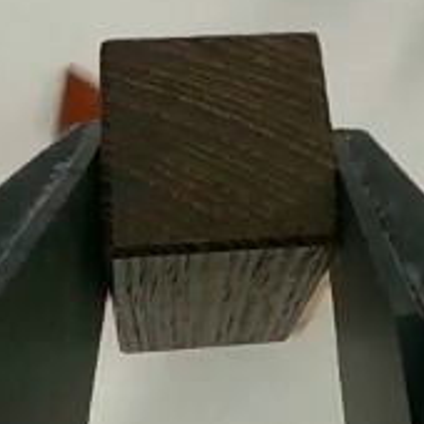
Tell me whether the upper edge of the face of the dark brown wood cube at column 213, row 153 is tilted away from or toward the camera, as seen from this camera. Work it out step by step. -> Normal (right, down, forward): [-0.01, -0.29, -0.96]
Result: away
